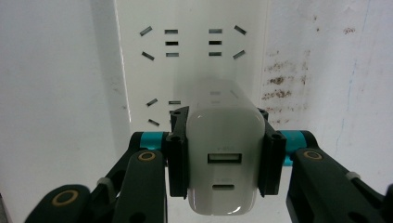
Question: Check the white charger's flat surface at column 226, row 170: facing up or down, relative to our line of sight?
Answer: Down.

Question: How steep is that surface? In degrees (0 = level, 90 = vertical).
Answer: 2 degrees.

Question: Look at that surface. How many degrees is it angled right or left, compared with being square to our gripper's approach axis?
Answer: 0 degrees.

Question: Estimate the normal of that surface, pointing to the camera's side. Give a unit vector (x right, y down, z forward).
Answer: x=0.01, y=0.30, z=-0.95

